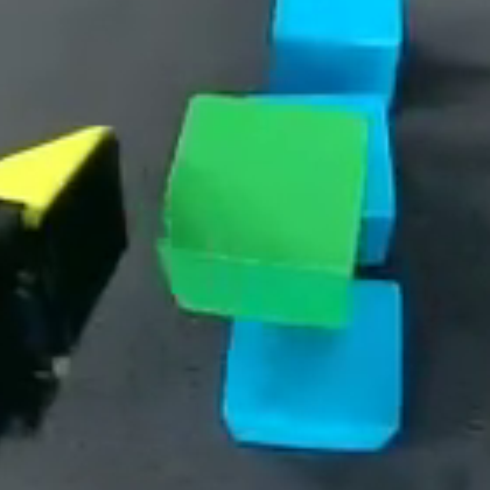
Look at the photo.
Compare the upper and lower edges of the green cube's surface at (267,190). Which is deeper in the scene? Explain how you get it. Normal (right, down, forward): x=-0.05, y=-0.44, z=-0.90
Result: Upper.
